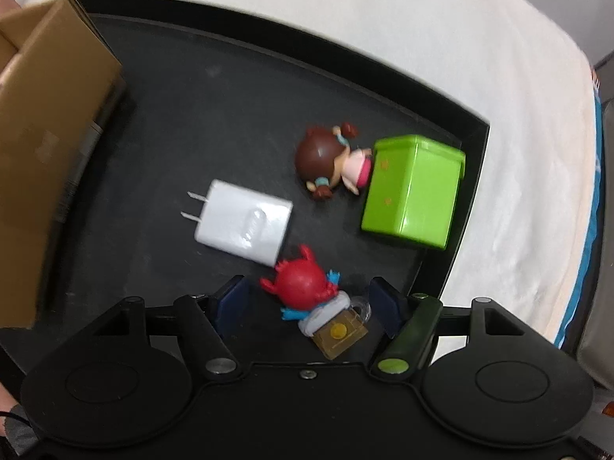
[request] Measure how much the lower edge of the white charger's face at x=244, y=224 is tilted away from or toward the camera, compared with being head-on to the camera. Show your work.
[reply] Normal (right, down, forward): x=0.07, y=-0.11, z=-0.99
Result: toward the camera by 8°
